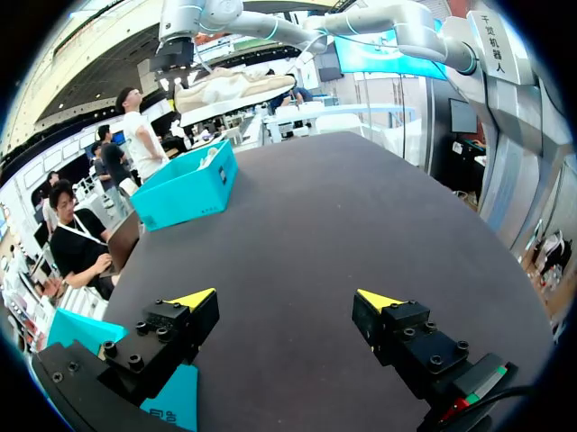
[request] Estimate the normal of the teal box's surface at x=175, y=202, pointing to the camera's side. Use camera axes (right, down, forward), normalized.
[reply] [0.13, 0.58, -0.81]
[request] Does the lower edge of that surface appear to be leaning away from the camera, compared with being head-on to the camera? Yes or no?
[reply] yes
